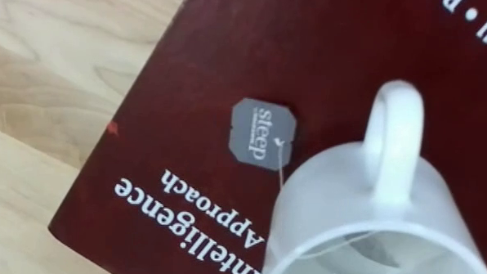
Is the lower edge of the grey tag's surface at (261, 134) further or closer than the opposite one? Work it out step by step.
Normal (right, down, forward): x=-0.11, y=0.29, z=-0.95
Result: further
